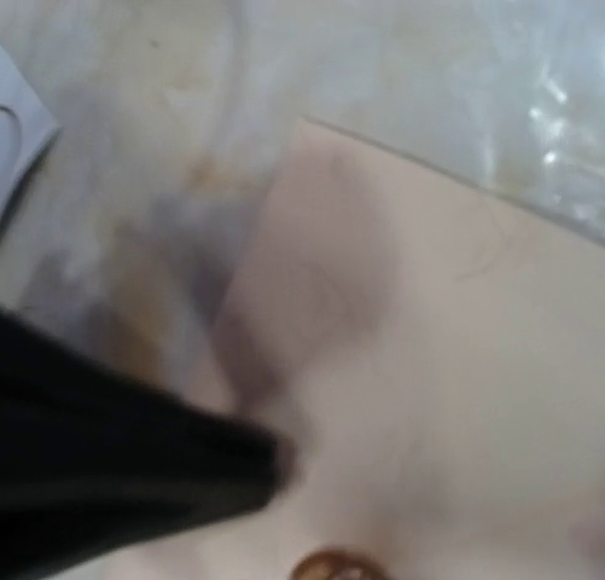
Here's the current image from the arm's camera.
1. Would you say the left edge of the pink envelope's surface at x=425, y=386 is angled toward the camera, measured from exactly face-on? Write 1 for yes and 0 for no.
0
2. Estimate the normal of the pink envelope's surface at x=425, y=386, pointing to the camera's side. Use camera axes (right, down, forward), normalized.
[-0.51, -0.04, -0.86]
